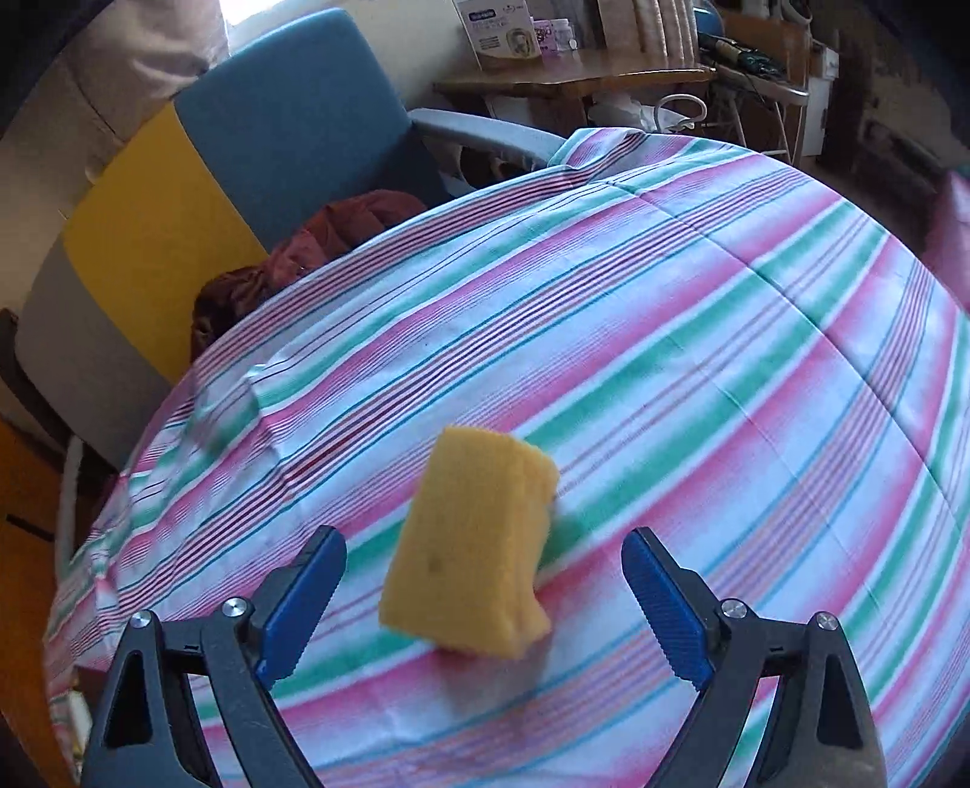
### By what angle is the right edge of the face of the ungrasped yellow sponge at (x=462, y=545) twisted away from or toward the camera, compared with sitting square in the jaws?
29° toward

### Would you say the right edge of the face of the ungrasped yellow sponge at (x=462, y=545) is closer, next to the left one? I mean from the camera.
yes

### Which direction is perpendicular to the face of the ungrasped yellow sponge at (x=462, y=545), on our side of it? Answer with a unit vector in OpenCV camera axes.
x=-0.47, y=-0.41, z=-0.78

